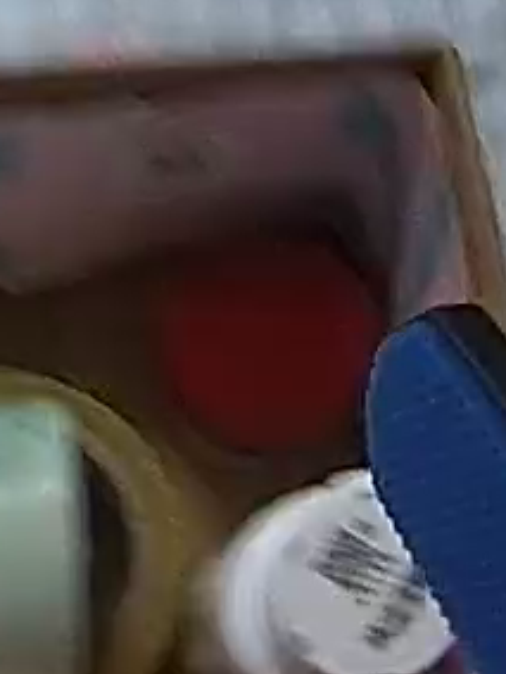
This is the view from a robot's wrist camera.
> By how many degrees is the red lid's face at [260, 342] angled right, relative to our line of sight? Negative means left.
12
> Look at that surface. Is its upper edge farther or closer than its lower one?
farther
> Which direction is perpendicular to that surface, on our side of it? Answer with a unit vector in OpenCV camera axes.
(0.20, -0.24, -0.95)
